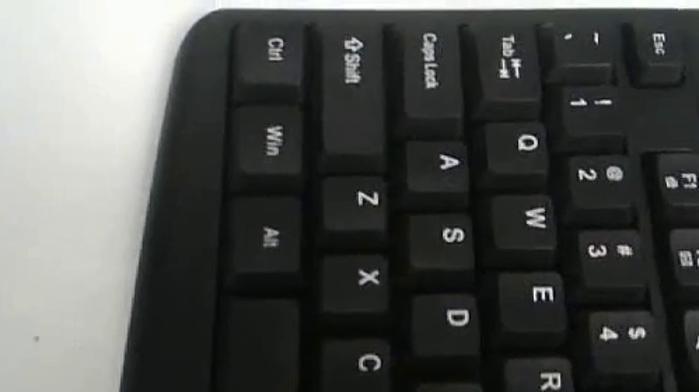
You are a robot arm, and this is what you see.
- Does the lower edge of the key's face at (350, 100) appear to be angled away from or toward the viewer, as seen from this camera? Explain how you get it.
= Normal (right, down, forward): (-0.05, -0.48, -0.88)
Result: toward
